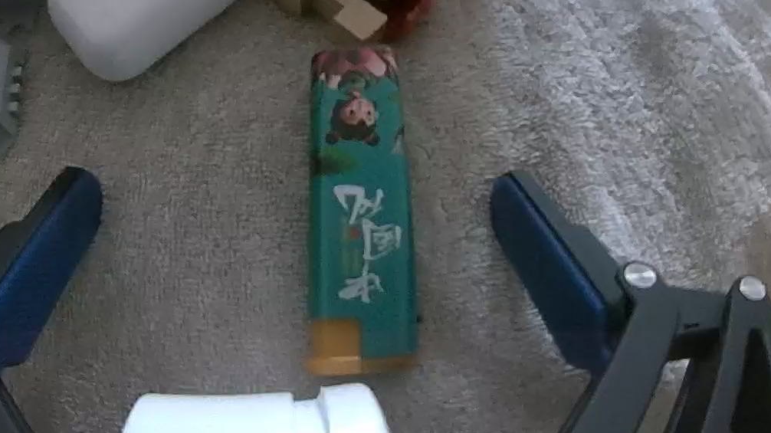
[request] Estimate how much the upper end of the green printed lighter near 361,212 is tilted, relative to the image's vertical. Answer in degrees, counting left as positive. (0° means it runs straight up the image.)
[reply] 3
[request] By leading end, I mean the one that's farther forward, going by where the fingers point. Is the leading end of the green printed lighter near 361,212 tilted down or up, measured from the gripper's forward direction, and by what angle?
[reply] up by 39°
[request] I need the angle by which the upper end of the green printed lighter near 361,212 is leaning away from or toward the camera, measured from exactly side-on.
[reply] away from the camera by 16°
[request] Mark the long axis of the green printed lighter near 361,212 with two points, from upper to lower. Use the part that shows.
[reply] 349,46 and 368,376
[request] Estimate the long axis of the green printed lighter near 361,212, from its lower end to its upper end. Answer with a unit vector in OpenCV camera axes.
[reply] (-0.08, -0.97, 0.24)
